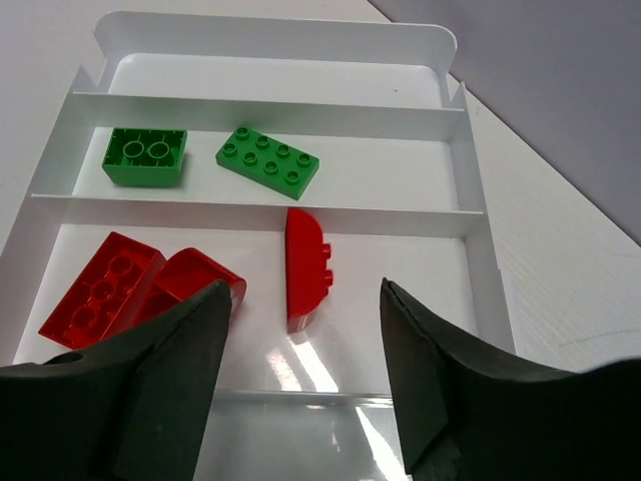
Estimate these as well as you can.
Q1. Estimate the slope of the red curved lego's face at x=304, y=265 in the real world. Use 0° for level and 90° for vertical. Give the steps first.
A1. Normal (right, down, forward): [0.16, -0.47, -0.87]
Up: [0.05, -0.44, -0.90]
Result: 7°.

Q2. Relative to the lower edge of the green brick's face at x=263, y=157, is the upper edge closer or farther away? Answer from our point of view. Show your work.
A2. Normal (right, down, forward): [0.02, -0.44, -0.90]
Result: Farther away.

